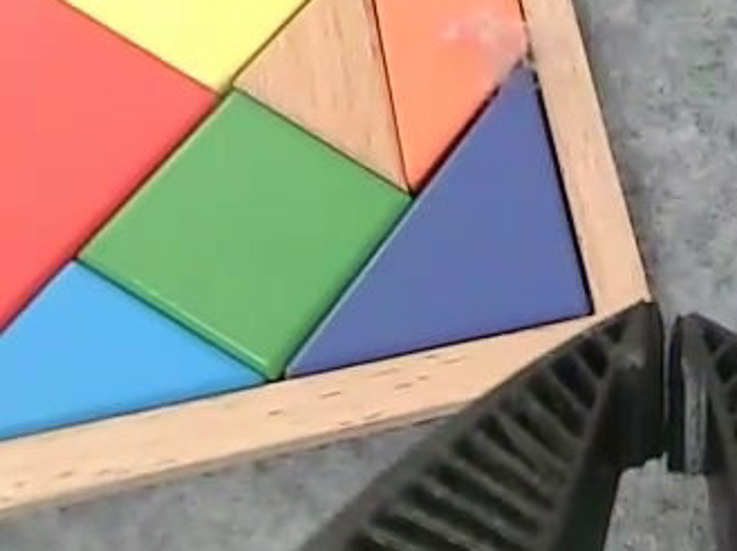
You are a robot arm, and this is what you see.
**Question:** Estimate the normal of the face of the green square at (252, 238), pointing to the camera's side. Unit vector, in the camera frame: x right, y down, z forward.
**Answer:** (-0.06, -0.33, -0.94)

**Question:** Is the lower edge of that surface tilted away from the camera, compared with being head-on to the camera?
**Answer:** No.

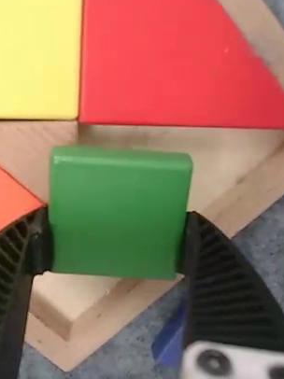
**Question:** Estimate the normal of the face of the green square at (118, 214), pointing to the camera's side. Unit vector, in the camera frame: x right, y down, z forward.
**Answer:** (0.06, 0.41, -0.91)

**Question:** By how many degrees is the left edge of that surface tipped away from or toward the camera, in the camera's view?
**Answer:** 1 degree toward.

